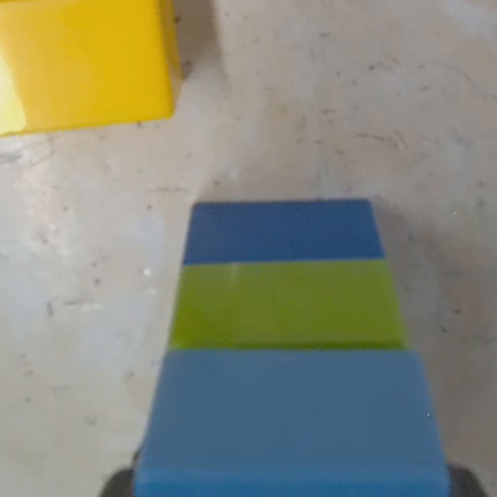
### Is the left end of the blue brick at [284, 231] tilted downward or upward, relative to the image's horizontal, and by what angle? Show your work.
Ends: left [184, 232]; right [382, 231]
Result: 0 degrees

